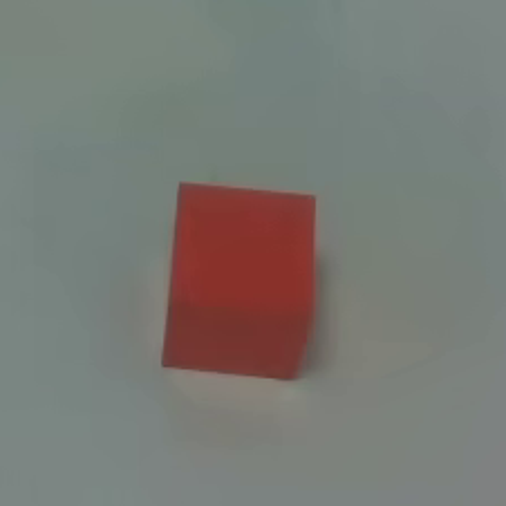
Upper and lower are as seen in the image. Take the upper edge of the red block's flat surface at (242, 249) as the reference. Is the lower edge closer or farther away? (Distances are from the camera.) closer
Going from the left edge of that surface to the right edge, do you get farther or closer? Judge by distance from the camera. farther
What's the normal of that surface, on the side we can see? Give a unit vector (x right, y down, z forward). (0.13, -0.51, -0.85)
